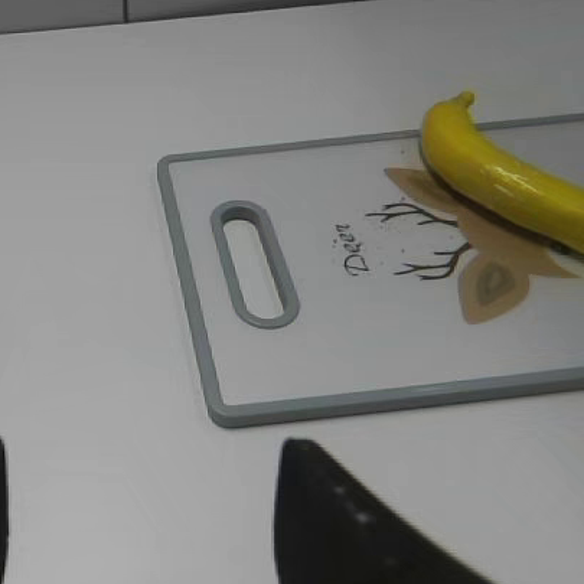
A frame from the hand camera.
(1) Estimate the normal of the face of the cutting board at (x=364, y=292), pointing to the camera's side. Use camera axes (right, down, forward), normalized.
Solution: (0.14, -0.65, -0.74)
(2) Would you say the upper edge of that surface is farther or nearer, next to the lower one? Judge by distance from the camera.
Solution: farther
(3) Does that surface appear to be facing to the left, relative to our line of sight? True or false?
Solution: false
